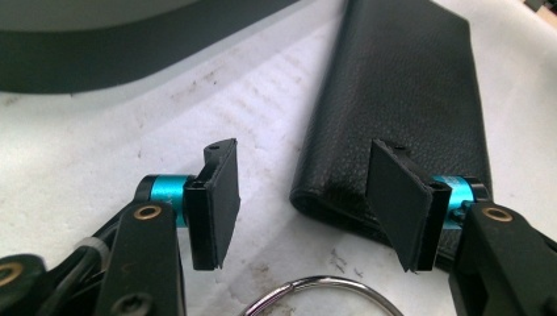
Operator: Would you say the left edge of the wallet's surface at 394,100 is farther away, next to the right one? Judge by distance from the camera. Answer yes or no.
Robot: no
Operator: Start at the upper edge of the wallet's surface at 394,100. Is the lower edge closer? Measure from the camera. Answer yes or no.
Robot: yes
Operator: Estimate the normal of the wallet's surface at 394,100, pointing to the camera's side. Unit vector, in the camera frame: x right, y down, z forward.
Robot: x=0.30, y=-0.43, z=-0.85
